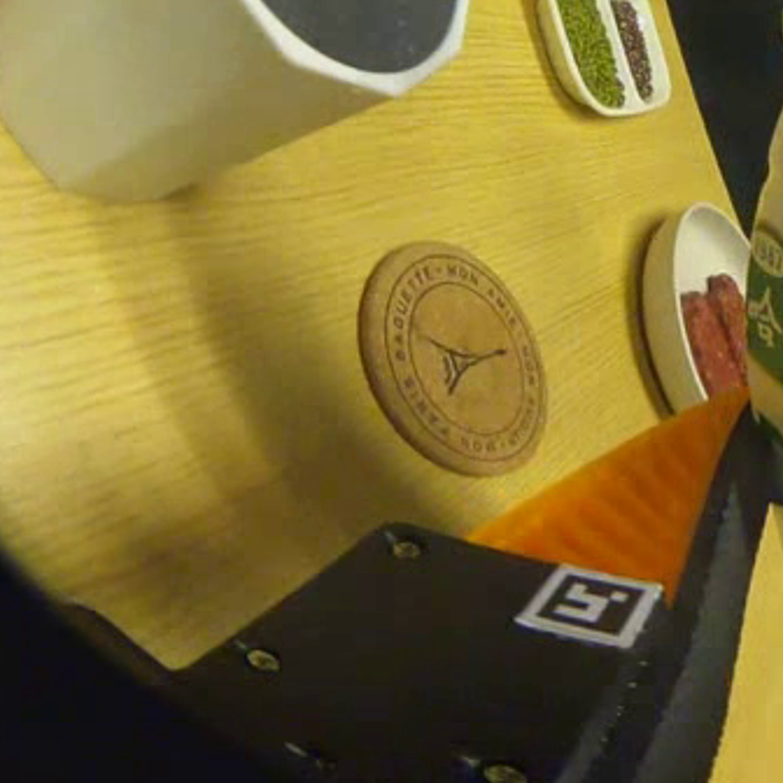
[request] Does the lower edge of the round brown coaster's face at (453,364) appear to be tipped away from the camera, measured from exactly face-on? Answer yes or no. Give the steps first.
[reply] Normal (right, down, forward): x=0.67, y=-0.20, z=-0.71
Result: No.
